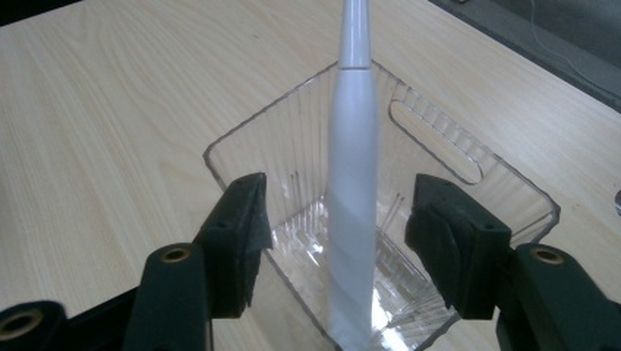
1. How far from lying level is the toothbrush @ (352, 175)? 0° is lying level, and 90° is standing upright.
41 degrees
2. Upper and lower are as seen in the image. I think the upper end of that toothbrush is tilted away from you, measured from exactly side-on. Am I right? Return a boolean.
False
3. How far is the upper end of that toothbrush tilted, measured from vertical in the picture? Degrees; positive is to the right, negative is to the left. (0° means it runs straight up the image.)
1
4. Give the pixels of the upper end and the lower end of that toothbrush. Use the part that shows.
(355, 0) and (349, 350)
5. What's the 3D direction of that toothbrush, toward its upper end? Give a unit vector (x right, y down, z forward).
(-0.01, -0.99, -0.17)
